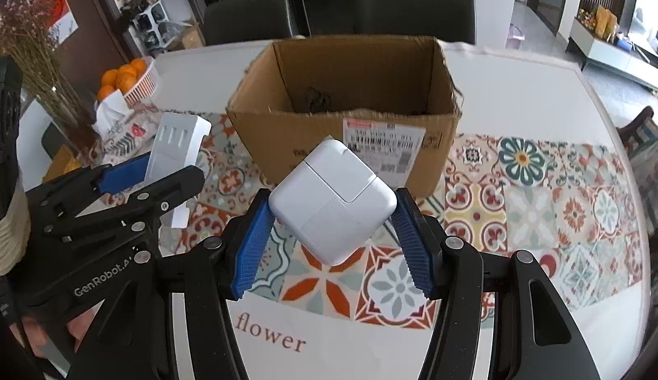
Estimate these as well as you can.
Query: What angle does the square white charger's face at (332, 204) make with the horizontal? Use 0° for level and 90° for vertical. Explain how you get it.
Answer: Normal (right, down, forward): (-0.08, -0.01, -1.00)
Up: (-0.16, -0.46, -0.87)
Result: 28 deg
